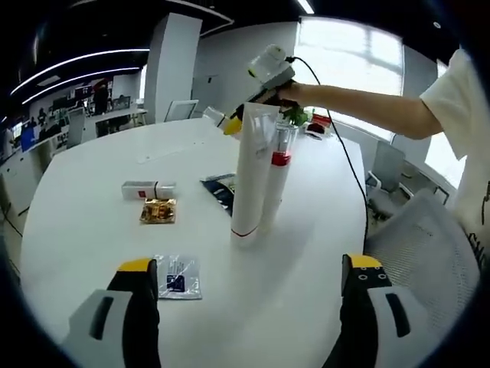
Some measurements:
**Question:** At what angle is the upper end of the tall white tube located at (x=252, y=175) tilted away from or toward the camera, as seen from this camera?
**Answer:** 32° toward.

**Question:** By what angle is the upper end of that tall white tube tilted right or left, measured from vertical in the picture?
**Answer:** 8° right.

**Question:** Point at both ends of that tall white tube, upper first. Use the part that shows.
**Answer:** (x=261, y=104) and (x=242, y=246)

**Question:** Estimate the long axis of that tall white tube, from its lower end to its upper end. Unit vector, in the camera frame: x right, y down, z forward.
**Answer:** x=0.10, y=-0.87, z=-0.49

